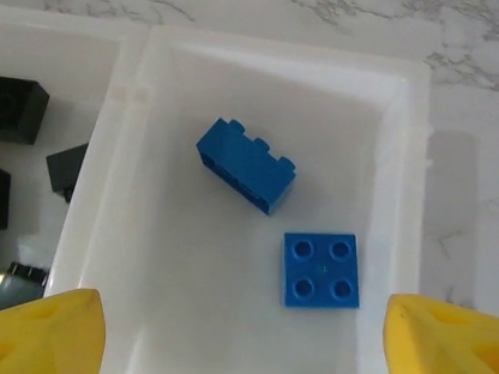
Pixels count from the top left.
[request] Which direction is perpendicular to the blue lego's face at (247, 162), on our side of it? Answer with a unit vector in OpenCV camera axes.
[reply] x=0.00, y=-0.23, z=-0.97
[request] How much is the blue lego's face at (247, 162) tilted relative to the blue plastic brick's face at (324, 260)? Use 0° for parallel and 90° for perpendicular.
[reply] 2°.
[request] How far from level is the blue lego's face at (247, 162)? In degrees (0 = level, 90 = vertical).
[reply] 2°.
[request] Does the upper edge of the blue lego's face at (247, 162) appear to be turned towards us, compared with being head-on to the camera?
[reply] No.
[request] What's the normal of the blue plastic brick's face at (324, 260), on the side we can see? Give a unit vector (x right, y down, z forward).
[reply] x=-0.02, y=-0.26, z=-0.96
